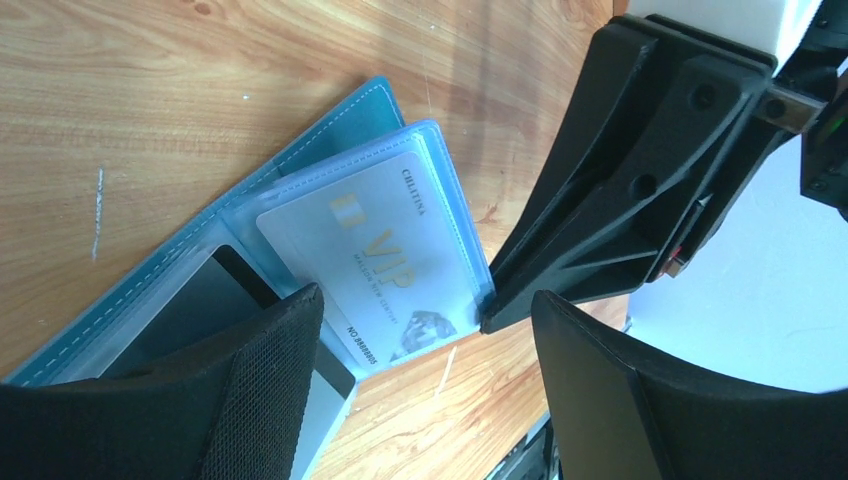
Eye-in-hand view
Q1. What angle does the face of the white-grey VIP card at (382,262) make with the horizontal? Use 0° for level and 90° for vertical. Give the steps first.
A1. Normal (right, down, forward): (0.28, 0.45, -0.85)
Up: (0.80, 0.14, -0.59)
Result: 39°.

